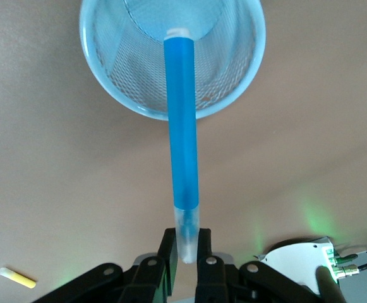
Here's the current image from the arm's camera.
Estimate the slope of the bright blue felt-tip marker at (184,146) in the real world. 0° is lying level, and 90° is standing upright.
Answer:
29°.
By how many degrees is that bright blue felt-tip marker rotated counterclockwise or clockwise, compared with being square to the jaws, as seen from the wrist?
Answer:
1° counterclockwise.
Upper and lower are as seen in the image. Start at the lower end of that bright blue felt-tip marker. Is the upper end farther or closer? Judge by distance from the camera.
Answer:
Closer.
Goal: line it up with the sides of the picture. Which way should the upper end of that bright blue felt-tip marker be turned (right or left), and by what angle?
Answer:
Turn it 3° right.
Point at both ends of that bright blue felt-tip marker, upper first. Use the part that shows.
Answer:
(178,28) and (189,262)
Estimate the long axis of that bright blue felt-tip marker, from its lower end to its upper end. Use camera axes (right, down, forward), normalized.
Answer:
x=-0.04, y=-0.95, z=-0.31
